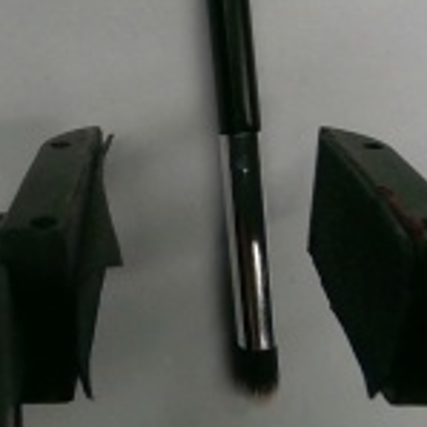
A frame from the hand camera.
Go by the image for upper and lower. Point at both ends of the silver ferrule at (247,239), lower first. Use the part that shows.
(257,348) and (238,134)

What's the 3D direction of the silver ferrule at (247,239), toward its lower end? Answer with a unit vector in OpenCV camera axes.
(0.08, 0.98, 0.17)

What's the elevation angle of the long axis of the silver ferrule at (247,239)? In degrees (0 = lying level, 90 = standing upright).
4°

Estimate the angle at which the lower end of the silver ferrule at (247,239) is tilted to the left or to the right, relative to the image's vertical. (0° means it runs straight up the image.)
to the right by 5°

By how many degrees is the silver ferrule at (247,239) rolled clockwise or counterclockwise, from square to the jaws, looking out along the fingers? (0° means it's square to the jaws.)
counterclockwise by 6°

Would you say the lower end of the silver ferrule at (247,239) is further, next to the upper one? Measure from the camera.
yes

